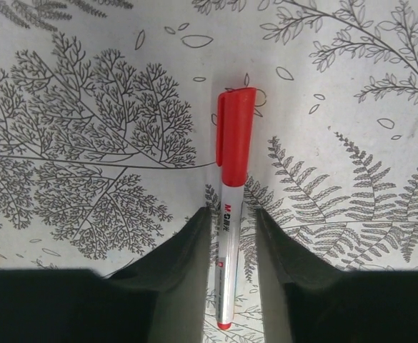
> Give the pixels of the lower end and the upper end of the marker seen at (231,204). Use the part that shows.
(223,329) and (238,86)
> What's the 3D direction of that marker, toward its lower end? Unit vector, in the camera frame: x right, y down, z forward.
x=-0.02, y=0.88, z=0.48
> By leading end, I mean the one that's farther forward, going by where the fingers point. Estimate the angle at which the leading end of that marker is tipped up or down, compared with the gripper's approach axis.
69° up
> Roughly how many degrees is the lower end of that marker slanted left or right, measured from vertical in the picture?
4° left
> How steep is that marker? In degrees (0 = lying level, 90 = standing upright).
0°
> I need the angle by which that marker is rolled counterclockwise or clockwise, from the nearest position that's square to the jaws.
4° clockwise
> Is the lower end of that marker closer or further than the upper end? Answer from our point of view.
further
